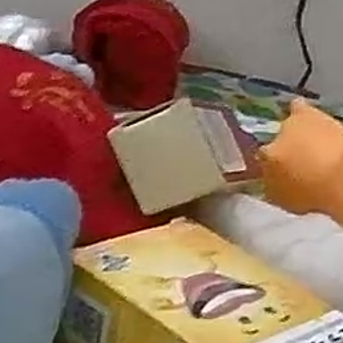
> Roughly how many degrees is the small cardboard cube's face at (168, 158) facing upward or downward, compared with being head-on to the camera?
2° downward.
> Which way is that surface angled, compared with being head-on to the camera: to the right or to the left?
To the left.
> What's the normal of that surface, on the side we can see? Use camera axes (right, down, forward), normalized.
x=-0.24, y=0.05, z=-0.97
